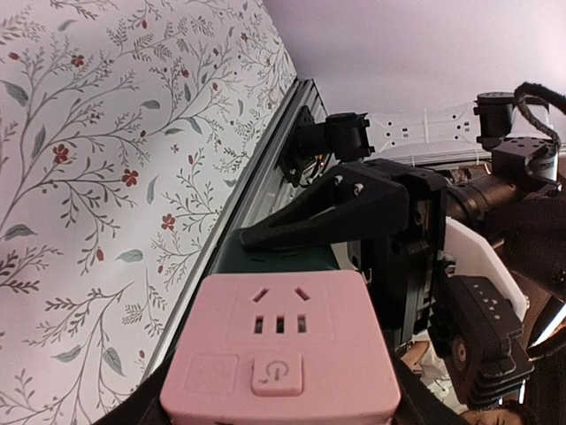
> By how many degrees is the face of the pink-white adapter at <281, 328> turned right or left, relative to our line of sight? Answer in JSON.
{"direction": "right", "degrees": 1}
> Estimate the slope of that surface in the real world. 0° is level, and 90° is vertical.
72°
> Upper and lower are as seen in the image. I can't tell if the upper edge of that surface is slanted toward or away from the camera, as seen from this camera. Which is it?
Away
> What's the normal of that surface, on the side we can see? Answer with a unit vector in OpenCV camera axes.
[0.01, -0.88, -0.48]
